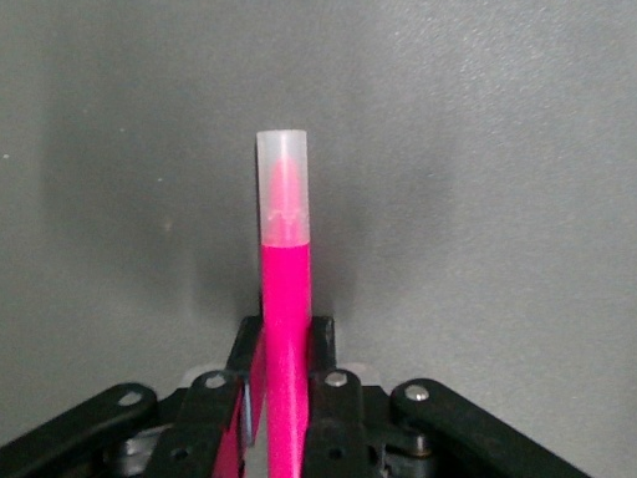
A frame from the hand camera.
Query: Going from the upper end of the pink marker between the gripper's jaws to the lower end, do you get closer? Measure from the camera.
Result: no
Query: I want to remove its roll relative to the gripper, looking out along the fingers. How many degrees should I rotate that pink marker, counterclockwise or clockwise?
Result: 0°
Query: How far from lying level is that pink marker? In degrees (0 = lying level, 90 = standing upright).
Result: 4°
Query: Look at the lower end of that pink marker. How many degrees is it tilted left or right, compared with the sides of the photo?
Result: right by 1°
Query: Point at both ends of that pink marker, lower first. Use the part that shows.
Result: 290,477 and 282,131
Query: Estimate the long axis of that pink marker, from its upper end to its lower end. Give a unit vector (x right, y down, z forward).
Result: (0.02, 0.99, 0.10)
